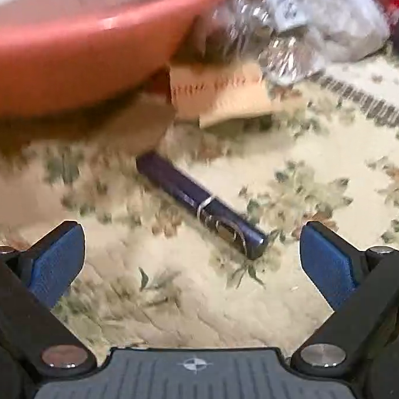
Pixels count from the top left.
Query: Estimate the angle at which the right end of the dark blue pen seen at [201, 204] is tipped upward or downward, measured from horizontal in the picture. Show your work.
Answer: Ends: right [265, 251]; left [138, 156]
Result: 37 degrees downward
